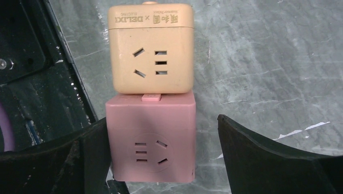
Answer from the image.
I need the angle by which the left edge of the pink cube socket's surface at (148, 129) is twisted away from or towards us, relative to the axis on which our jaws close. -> away by 1°
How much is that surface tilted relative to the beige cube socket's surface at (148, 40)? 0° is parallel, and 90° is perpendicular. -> 2°
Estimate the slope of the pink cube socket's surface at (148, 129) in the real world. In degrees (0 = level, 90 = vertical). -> 4°
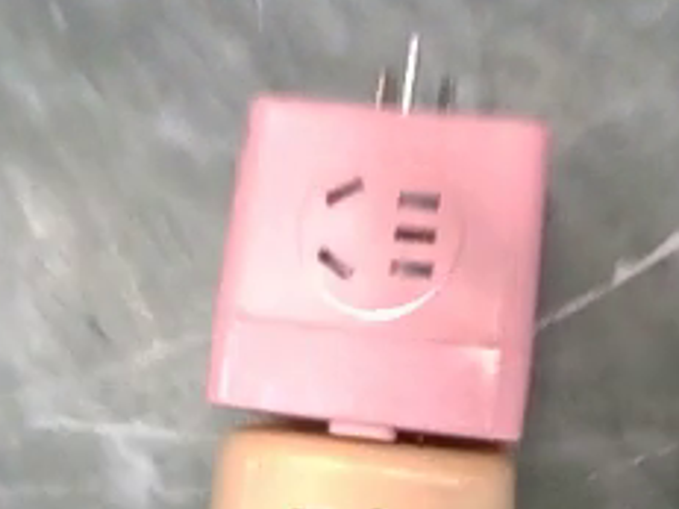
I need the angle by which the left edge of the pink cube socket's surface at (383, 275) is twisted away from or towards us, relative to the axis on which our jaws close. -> away by 5°
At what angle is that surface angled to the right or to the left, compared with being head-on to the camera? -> left by 6°
